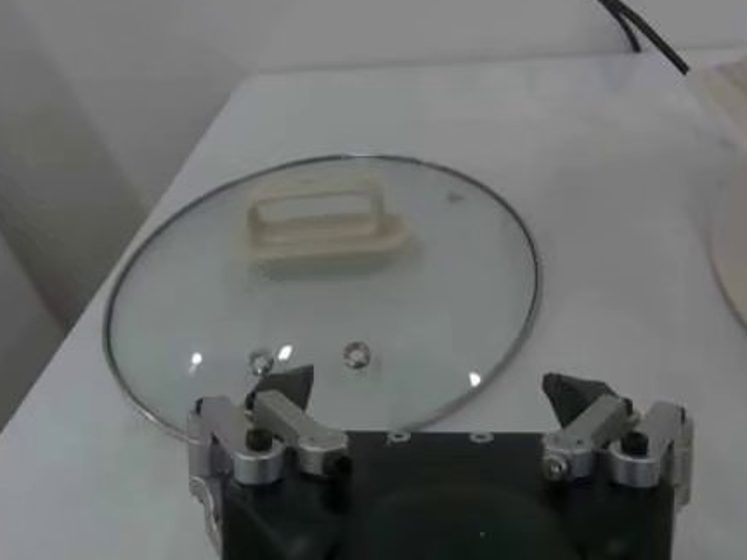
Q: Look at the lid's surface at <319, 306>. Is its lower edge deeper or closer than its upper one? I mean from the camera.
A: closer
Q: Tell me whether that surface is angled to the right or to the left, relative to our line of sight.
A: to the left
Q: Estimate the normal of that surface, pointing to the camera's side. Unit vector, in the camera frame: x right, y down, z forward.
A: (-0.10, -0.73, -0.68)
